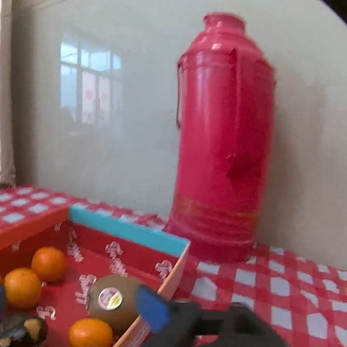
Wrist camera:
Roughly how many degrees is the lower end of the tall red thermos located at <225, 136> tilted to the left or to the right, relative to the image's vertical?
1 degree left

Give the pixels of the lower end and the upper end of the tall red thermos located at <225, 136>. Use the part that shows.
<210, 261> and <214, 11>

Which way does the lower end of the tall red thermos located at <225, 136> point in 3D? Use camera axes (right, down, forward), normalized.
(-0.06, 0.98, 0.19)

